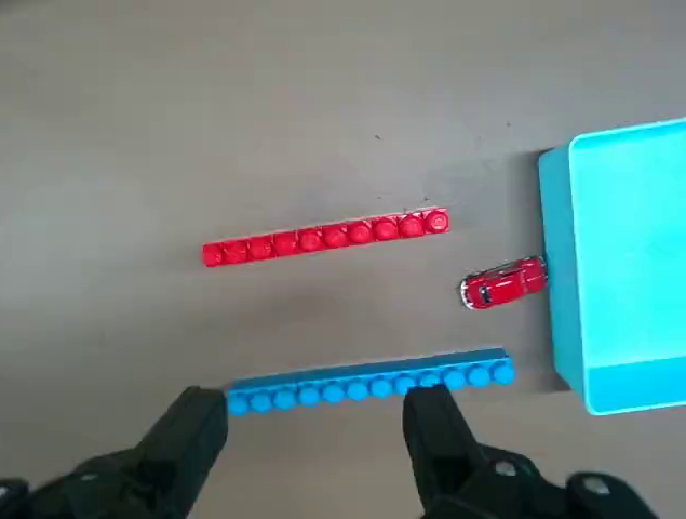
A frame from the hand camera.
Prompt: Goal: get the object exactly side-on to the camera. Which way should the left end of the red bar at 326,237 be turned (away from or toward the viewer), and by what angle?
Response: turn it 5 deg toward the viewer

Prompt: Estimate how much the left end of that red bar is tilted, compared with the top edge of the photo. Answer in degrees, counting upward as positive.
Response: -9

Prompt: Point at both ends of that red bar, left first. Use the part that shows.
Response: 202,258 and 448,218

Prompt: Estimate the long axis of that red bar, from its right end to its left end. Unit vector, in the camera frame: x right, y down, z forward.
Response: [-0.99, 0.16, 0.05]

